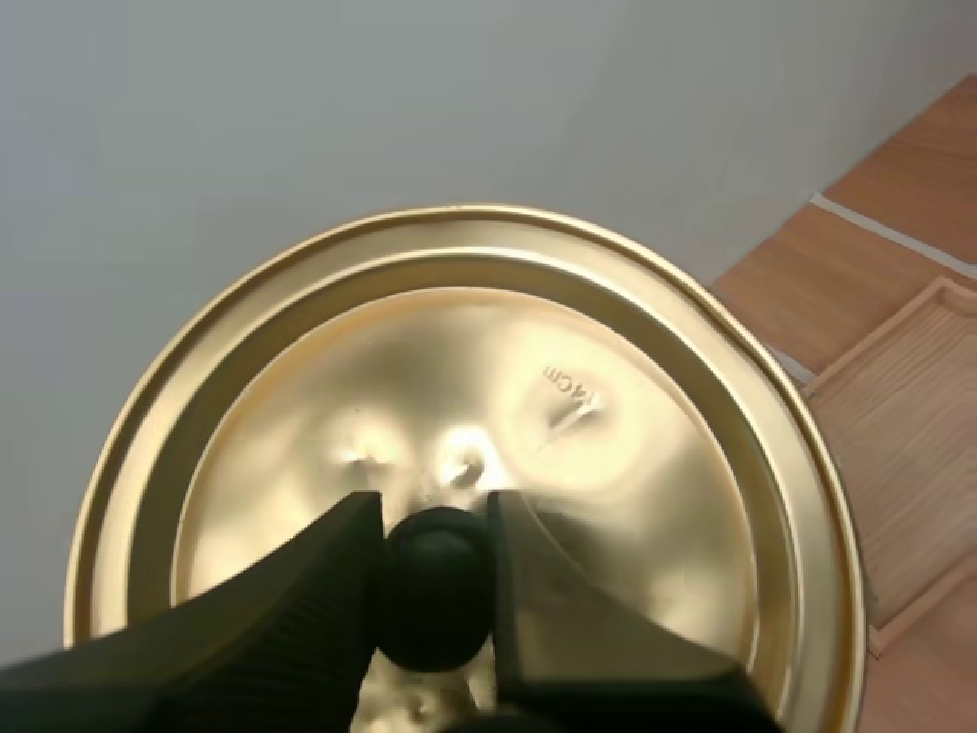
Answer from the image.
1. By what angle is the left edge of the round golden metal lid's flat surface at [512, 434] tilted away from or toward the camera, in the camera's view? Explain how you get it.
Normal (right, down, forward): x=-0.10, y=-0.18, z=-0.98
Result: away by 4 deg
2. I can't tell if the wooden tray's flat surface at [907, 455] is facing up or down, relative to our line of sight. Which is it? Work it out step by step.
Normal (right, down, forward): x=-0.38, y=-0.52, z=-0.77
Result: up
